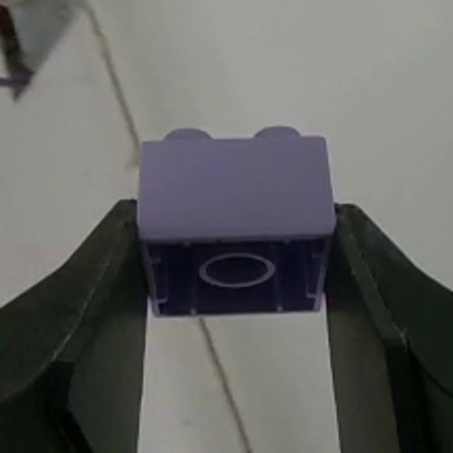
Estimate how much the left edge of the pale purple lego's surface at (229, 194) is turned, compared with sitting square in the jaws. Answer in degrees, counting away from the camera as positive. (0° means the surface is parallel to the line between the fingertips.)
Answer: 1
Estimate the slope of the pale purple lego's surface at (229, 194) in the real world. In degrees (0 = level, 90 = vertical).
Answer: 58°
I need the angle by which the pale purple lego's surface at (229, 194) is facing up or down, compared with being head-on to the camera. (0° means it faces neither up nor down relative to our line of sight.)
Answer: up by 31°
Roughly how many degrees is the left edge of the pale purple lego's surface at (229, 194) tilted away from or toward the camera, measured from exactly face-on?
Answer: away from the camera by 2°
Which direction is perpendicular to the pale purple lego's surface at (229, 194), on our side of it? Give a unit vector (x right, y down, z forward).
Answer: x=-0.04, y=-0.49, z=-0.87
